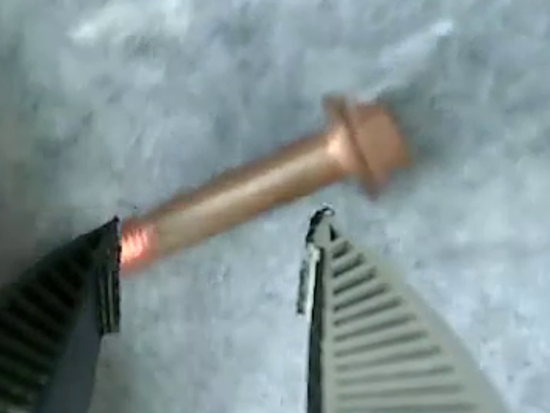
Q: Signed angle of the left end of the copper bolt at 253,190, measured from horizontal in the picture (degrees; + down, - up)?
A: 25
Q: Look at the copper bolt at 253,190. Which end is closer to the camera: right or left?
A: the right end
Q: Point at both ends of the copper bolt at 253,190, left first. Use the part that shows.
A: 115,253 and 396,125
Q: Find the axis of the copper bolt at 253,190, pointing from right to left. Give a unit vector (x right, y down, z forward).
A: [-0.87, 0.39, 0.30]
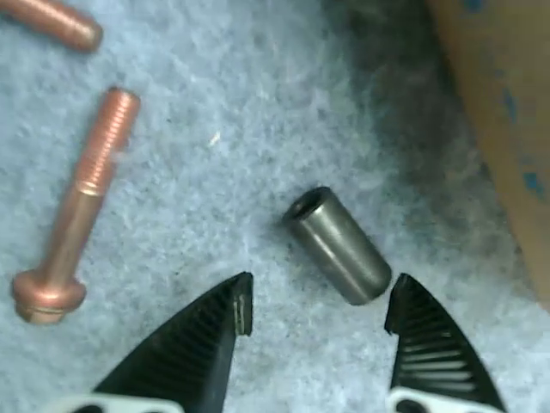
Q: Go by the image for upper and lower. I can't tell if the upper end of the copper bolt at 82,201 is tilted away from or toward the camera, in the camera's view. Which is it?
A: toward the camera
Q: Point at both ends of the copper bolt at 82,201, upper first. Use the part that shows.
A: 125,90 and 35,323
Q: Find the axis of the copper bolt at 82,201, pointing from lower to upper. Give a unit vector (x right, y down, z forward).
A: [0.44, -0.87, -0.23]
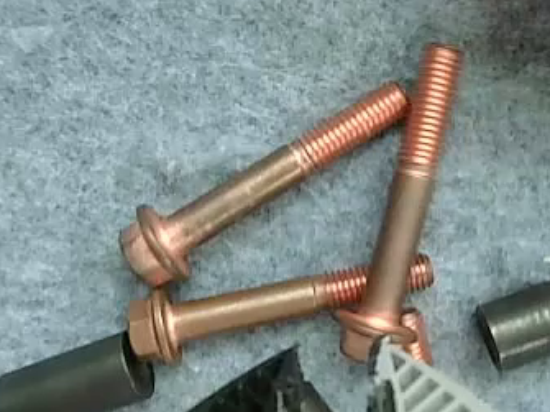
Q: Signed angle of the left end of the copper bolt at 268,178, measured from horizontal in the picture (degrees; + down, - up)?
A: 31
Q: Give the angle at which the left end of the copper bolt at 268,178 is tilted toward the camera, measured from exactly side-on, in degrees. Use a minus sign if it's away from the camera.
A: -1
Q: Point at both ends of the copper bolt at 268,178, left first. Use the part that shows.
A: 128,262 and 406,95
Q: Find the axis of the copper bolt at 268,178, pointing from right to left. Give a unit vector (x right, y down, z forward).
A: [-0.85, 0.52, 0.03]
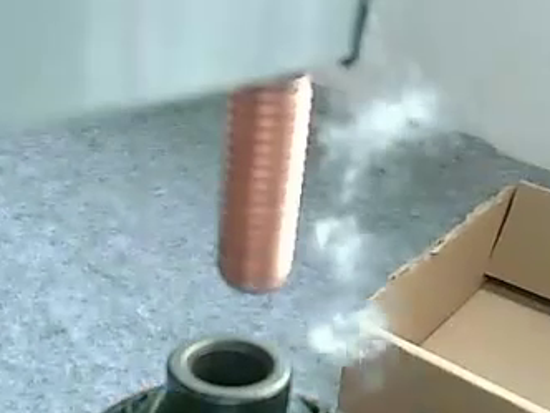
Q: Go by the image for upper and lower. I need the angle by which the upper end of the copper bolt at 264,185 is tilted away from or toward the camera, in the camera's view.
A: toward the camera by 23°
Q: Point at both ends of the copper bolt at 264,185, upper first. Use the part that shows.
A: 274,73 and 255,293
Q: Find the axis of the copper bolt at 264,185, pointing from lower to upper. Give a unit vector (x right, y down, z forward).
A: [0.09, -0.91, -0.41]
